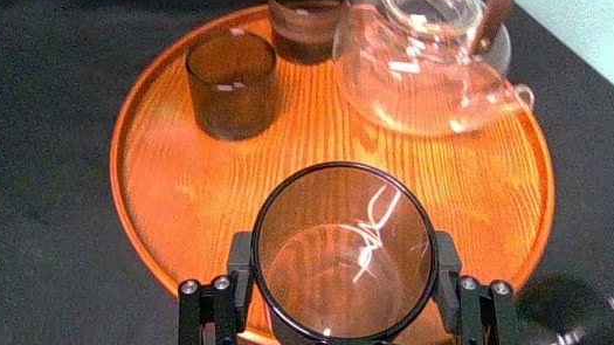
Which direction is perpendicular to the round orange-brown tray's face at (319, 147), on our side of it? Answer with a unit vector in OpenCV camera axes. [0.04, -0.60, -0.80]
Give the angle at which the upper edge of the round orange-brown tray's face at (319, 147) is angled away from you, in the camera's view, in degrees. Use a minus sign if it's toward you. 40
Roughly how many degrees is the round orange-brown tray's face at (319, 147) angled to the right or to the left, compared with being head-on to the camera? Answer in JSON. {"direction": "right", "degrees": 4}
